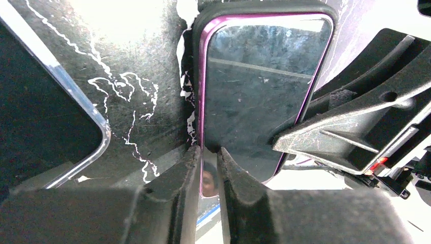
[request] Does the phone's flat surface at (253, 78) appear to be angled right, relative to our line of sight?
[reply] Yep.
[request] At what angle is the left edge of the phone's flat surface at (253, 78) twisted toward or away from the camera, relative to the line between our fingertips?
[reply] 12° toward the camera.
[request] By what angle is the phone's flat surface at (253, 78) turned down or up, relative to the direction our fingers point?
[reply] 5° up.
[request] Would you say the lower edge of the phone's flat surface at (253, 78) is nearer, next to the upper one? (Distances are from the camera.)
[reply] Nope.
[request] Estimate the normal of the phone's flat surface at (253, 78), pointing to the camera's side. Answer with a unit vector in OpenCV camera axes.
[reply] [0.22, 0.68, -0.70]
